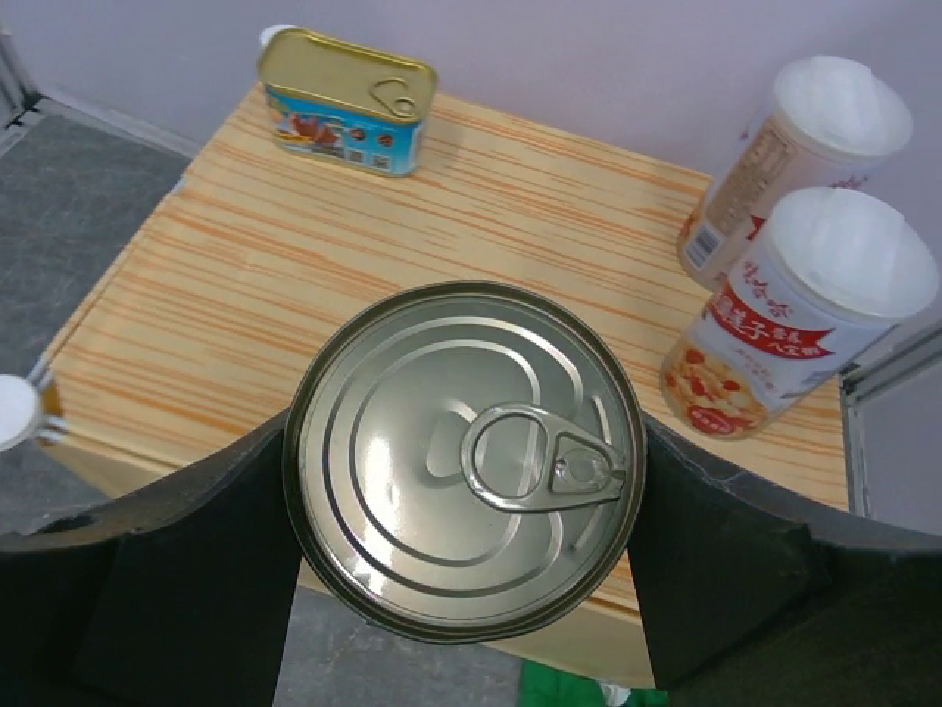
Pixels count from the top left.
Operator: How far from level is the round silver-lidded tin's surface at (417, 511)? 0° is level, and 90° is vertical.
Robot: 16°.
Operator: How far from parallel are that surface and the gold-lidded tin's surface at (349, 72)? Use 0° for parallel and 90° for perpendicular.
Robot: 17°.
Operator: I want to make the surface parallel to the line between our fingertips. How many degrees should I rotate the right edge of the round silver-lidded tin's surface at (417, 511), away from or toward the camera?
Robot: Turn it 1° away from the camera.
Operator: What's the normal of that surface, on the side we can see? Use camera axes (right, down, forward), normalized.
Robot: [-0.02, -0.28, -0.96]
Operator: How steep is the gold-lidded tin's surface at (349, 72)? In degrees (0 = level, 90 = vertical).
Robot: 1°.
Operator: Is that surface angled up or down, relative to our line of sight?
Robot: Up.
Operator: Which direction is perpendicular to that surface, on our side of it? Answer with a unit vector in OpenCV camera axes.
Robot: [0.18, -0.48, -0.86]
